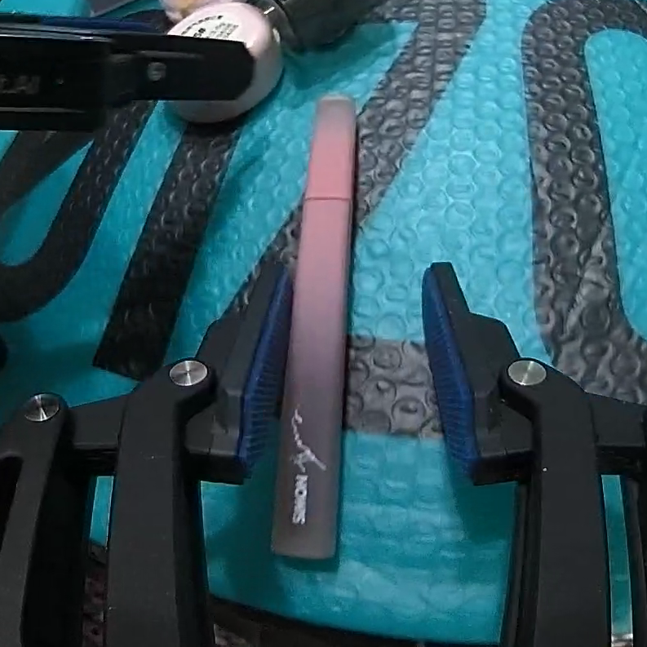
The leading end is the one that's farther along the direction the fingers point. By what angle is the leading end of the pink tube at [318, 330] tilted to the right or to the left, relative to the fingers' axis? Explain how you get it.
Ends: upper [337, 96]; lower [302, 560]
Axis, lower to upper (right, down, forward): x=0.07, y=-0.95, z=0.31
Fingers: x=0.06, y=-0.58, z=0.81
Result: Right by 3°
